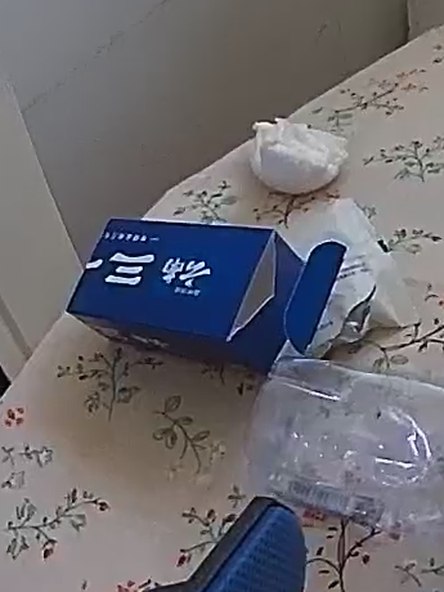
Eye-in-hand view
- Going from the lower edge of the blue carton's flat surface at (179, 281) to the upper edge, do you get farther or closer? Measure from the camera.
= farther
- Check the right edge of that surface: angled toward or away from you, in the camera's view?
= toward
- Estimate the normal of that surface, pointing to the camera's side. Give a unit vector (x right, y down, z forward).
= x=-0.46, y=-0.53, z=-0.71
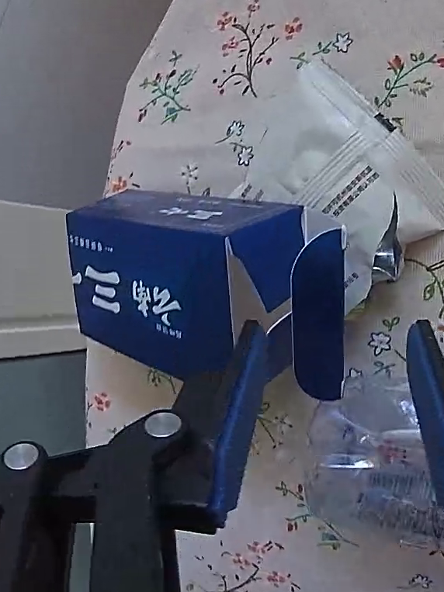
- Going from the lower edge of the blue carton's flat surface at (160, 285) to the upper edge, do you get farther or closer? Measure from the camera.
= closer
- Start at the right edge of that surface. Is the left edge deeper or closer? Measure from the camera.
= deeper
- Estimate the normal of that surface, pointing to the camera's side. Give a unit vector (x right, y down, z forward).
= x=-0.70, y=0.24, z=-0.67
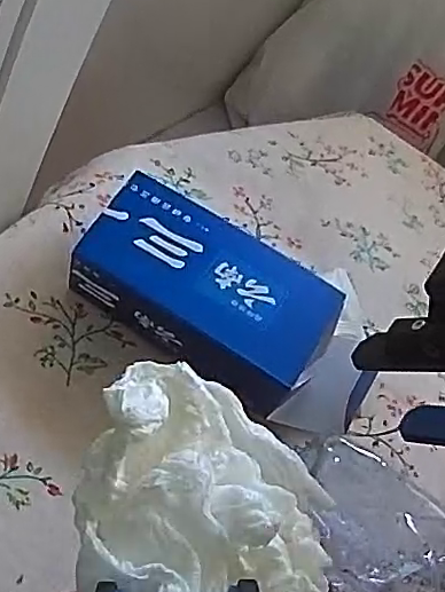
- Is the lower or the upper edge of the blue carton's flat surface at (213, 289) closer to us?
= lower
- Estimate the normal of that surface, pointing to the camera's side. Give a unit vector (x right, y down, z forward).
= x=0.24, y=-0.53, z=-0.81
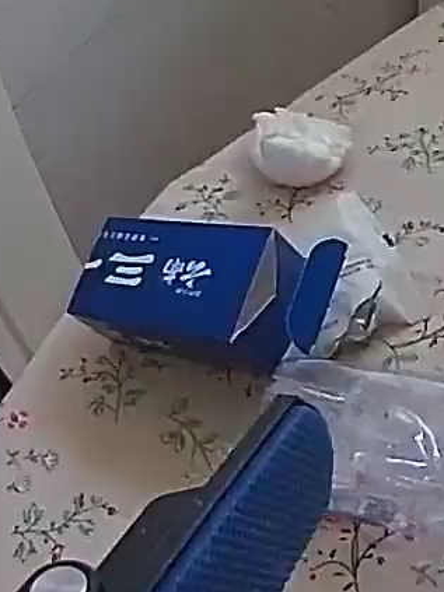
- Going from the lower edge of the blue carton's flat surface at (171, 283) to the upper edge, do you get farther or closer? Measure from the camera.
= farther
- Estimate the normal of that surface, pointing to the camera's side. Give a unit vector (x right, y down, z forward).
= x=-0.49, y=-0.51, z=-0.71
